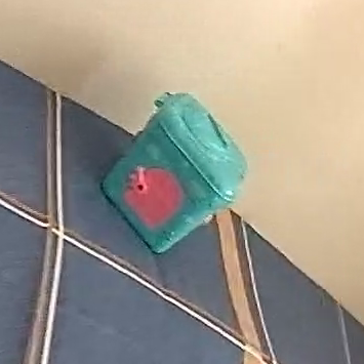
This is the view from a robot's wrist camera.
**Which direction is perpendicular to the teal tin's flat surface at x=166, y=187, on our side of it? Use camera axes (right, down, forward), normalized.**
x=-0.26, y=0.35, z=-0.90

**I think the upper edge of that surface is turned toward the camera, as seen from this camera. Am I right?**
Yep.

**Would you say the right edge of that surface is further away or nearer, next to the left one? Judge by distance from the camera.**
Nearer.

